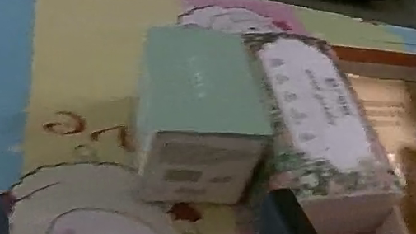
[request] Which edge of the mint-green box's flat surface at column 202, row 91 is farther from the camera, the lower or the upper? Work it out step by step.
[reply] Normal (right, down, forward): [0.23, -0.67, -0.71]
Result: the upper edge
